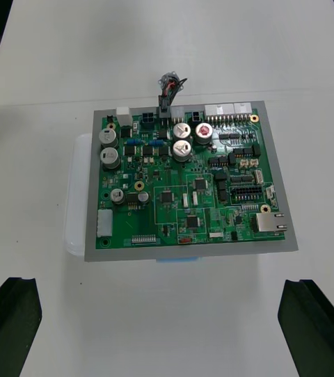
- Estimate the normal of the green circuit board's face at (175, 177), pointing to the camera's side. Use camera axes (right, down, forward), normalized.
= x=-0.04, y=-0.27, z=-0.96
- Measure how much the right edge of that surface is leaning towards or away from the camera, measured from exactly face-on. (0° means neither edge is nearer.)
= 0°.
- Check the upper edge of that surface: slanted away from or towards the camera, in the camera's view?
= Away.
